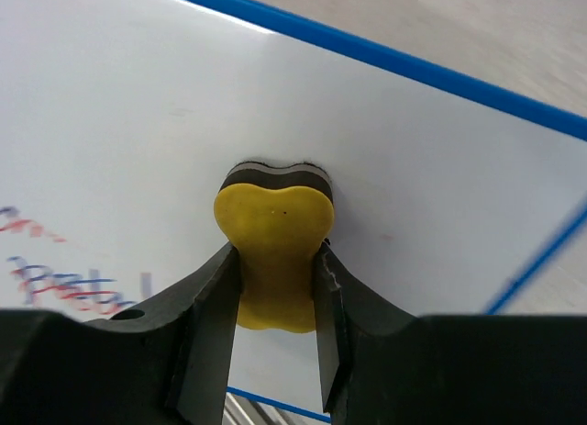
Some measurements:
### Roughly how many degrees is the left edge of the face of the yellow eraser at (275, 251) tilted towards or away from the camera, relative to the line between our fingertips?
2 deg away

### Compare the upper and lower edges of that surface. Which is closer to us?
upper

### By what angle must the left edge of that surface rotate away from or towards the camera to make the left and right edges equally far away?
turn it 6 deg towards the camera

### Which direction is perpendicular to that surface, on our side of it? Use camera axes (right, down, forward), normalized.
(-0.05, 0.52, -0.85)

